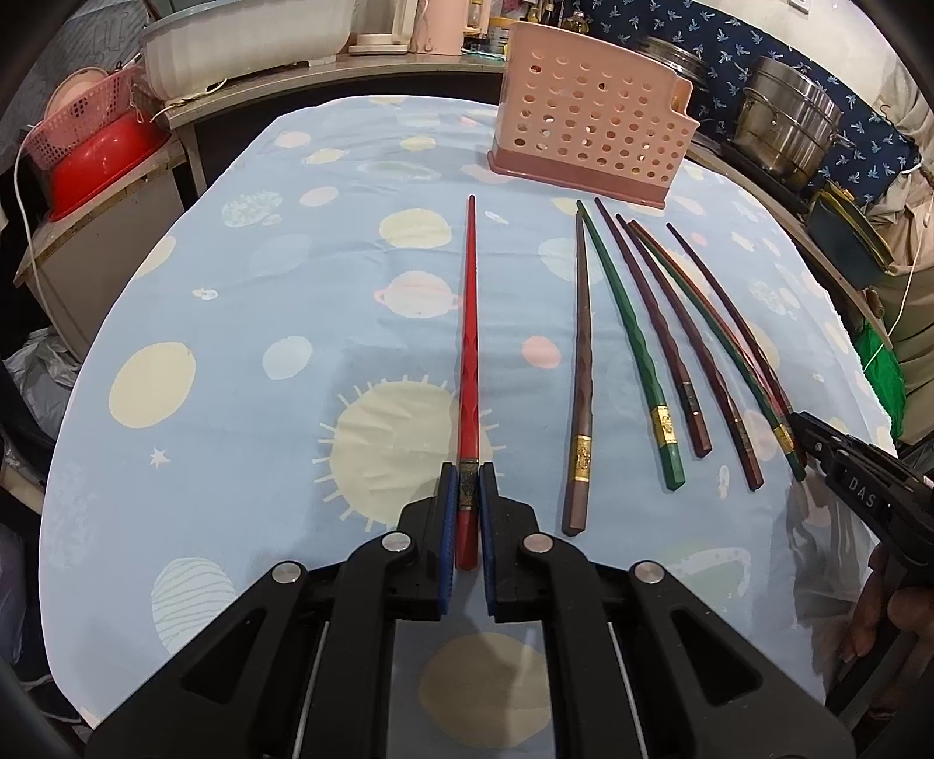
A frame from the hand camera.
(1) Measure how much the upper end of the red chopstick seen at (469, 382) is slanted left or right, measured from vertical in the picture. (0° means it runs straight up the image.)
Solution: 1 deg right.
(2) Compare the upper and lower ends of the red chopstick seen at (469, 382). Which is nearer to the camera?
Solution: Lower.
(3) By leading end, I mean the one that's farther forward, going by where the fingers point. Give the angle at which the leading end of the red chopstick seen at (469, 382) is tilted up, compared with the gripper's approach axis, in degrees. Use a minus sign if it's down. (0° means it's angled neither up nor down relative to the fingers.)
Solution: 39
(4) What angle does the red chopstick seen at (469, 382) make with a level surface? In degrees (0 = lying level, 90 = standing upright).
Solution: 1 deg.
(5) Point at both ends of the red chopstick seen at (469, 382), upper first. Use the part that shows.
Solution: (471, 195) and (466, 570)
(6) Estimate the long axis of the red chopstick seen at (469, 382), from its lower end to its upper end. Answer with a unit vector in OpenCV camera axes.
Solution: (0.01, -0.82, 0.58)
